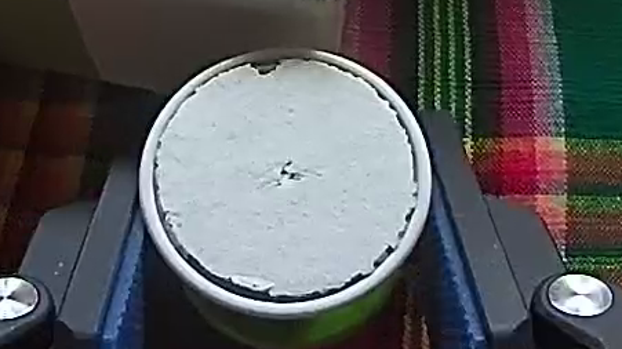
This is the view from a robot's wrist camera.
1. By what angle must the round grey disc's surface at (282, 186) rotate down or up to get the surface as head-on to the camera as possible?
turn it 20° down
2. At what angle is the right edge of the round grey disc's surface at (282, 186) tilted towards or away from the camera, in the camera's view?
0°
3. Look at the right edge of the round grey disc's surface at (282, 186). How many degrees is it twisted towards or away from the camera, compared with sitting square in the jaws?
0°
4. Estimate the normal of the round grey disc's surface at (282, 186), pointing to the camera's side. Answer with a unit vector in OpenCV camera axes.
[0.04, -0.35, -0.94]
